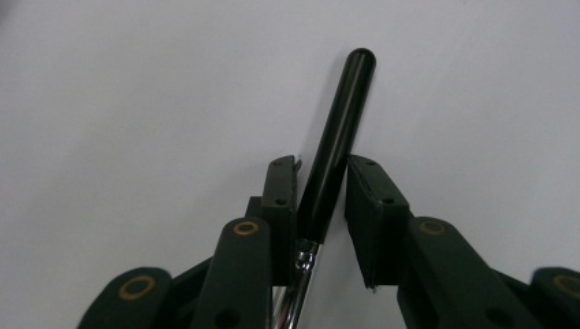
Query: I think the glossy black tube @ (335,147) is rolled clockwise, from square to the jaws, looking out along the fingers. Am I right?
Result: Yes
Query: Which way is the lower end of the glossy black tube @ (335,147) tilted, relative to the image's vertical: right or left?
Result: Left
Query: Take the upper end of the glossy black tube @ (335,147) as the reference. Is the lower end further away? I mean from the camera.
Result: No
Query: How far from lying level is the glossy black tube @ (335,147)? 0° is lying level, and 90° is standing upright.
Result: 4 degrees
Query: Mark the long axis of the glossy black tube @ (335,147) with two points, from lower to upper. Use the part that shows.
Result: (306,240) and (366,49)
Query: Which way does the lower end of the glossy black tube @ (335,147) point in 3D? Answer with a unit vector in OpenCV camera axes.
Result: [-0.31, 0.95, -0.09]
